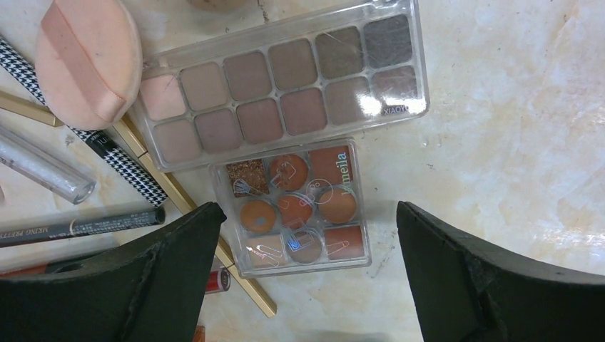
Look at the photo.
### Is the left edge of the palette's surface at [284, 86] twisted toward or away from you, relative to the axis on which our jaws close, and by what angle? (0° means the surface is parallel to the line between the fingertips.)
away from me by 4°

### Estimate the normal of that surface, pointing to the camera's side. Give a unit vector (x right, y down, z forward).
(-0.08, 0.27, -0.96)

